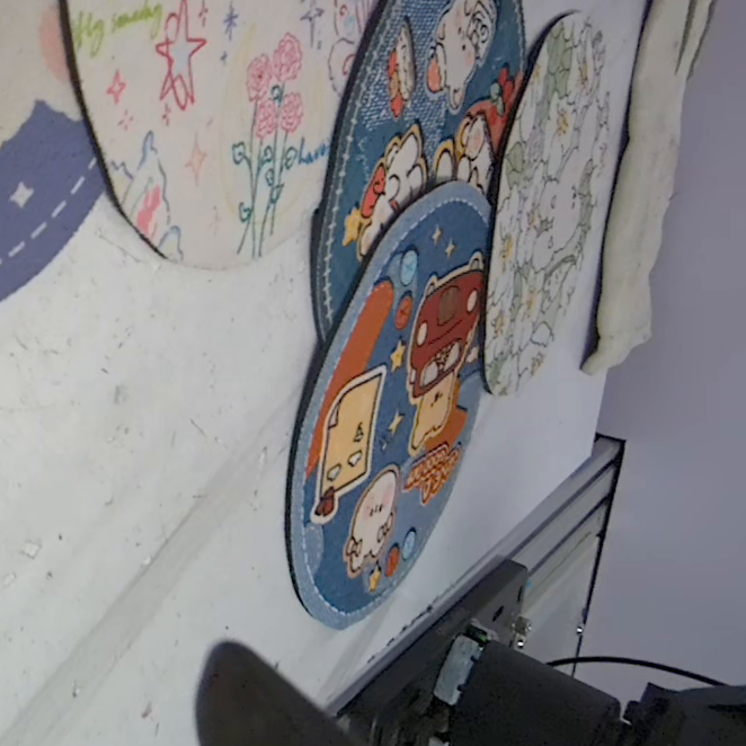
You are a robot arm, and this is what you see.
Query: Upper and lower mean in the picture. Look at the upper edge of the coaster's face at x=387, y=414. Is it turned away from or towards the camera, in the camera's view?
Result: towards
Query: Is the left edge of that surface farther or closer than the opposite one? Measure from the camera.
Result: closer
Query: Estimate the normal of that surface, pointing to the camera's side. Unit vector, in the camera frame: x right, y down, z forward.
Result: [0.91, 0.26, -0.33]
